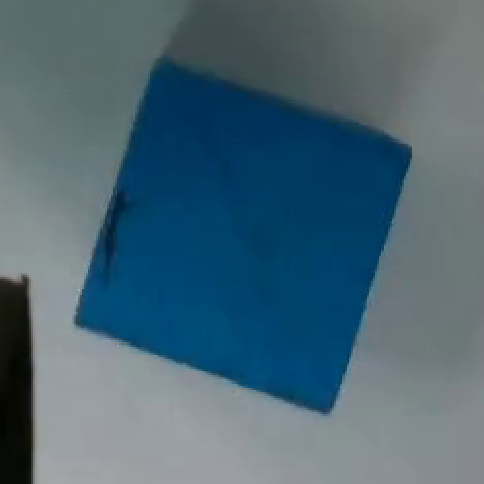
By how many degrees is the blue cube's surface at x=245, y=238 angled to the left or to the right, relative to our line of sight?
2 degrees to the right
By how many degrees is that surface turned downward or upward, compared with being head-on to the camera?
8 degrees downward
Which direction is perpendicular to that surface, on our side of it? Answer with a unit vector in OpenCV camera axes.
(0.04, 0.14, -0.99)
